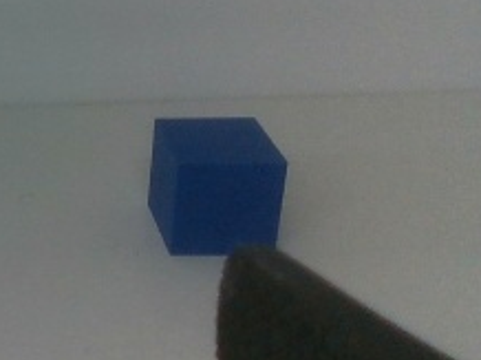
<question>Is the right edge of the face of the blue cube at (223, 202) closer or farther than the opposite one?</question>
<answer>Farther.</answer>
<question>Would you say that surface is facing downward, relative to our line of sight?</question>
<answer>Yes.</answer>
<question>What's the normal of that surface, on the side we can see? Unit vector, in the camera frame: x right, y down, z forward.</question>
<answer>x=0.27, y=0.49, z=-0.83</answer>
